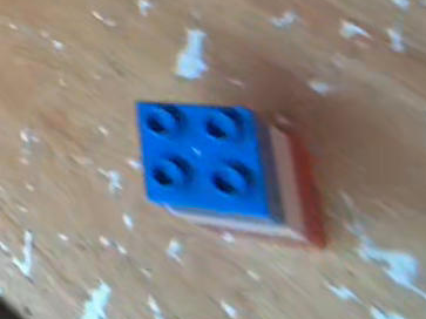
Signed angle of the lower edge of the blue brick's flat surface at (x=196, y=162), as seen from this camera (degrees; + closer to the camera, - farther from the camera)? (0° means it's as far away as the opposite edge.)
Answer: 7
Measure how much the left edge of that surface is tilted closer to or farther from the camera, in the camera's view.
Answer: 14 degrees farther from the camera.
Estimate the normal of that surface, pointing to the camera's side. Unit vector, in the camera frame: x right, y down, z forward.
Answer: x=-0.24, y=-0.12, z=-0.96
